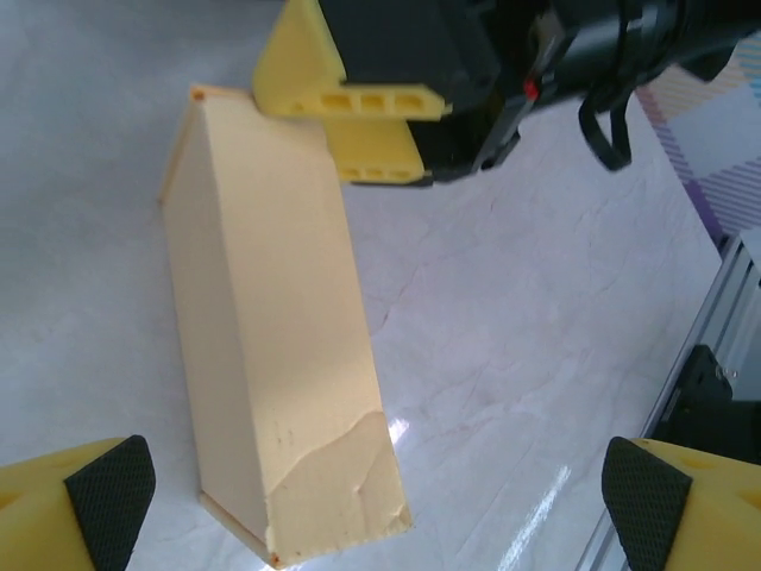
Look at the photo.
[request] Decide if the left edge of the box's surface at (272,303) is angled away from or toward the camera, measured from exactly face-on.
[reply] toward the camera
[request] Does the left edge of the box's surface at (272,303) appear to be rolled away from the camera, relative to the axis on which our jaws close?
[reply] nope
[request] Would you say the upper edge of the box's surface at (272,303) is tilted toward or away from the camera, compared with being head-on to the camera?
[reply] away from the camera
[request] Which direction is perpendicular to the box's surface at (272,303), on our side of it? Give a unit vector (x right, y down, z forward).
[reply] [0.43, -0.23, -0.87]
